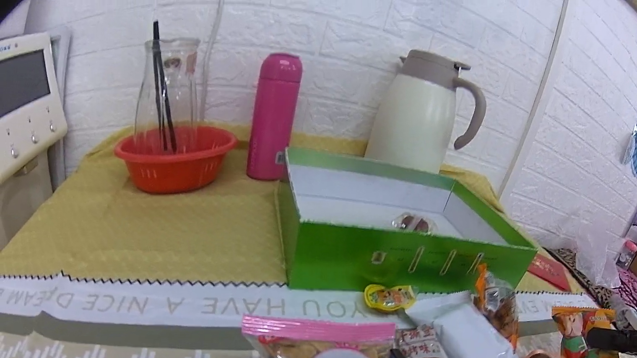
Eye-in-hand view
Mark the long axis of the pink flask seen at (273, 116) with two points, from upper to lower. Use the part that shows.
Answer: (287, 53) and (262, 180)
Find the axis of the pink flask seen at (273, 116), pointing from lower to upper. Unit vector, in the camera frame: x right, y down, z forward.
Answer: (0.20, -0.94, -0.27)
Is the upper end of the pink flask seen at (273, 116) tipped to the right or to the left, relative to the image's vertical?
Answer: to the right
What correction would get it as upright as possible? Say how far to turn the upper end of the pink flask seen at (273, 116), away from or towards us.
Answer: turn it towards us by 5 deg
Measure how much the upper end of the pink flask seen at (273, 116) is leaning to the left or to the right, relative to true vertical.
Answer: to the right by 1 deg
